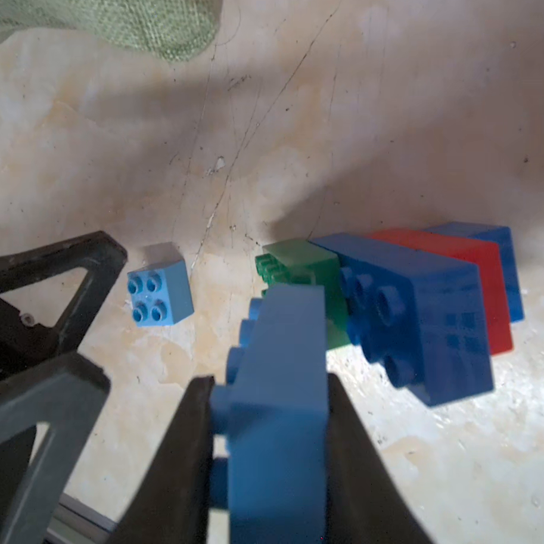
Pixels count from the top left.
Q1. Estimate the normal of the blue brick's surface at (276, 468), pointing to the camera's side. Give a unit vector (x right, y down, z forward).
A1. [-0.08, 0.14, -0.99]

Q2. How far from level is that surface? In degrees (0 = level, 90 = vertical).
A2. 24°

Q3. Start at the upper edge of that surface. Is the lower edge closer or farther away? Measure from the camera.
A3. Farther away

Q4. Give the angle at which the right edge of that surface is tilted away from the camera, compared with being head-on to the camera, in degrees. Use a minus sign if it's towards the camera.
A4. -5

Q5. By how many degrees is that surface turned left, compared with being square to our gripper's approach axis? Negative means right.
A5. 7

